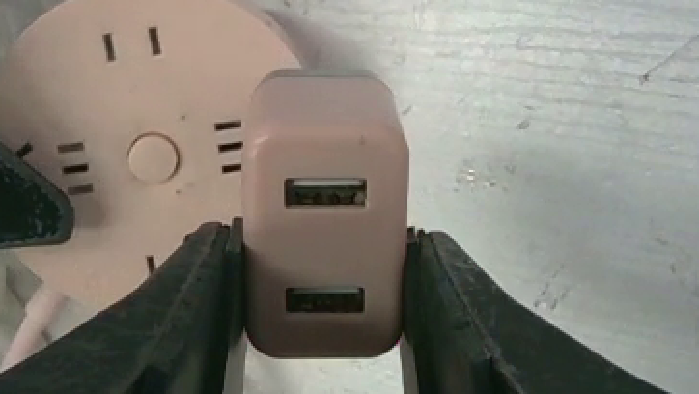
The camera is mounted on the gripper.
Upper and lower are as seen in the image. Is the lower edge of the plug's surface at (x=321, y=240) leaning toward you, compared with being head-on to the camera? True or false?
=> False
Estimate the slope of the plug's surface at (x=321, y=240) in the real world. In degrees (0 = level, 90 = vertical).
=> 33°
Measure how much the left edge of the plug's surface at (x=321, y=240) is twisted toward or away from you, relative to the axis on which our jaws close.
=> Toward me by 3°
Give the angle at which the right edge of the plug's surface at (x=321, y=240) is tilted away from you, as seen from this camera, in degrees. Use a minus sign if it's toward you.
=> 2
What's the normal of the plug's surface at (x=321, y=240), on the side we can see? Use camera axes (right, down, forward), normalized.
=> (0.07, 0.36, -0.93)
